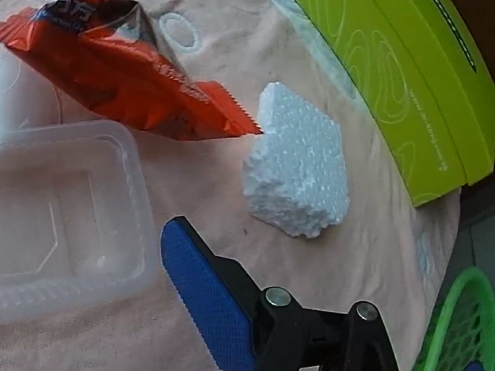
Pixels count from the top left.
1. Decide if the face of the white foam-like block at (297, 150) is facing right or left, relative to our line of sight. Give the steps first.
Normal (right, down, forward): [0.62, -0.33, -0.71]
Result: right
